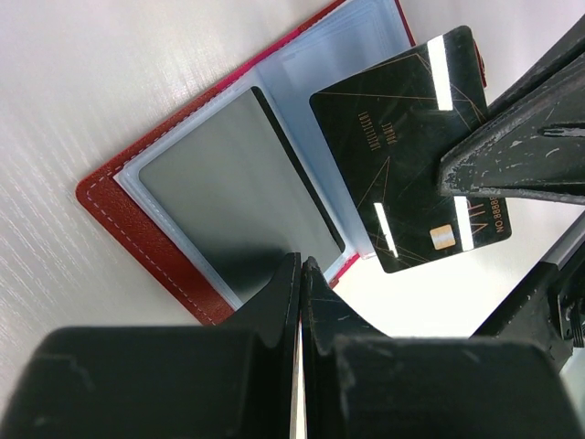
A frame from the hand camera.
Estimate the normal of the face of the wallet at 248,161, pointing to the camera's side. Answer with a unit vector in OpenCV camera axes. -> [0.53, 0.14, -0.84]
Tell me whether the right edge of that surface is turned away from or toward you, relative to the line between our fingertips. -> away
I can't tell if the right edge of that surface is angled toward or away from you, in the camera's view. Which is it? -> away
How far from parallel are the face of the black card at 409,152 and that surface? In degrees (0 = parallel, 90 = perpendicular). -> 46 degrees
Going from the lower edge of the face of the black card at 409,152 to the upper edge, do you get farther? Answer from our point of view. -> no
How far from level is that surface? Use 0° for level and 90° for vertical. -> 45 degrees
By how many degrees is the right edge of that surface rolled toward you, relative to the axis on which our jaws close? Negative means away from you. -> 8
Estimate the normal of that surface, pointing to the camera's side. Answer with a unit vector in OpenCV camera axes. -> [-0.17, 0.47, -0.86]
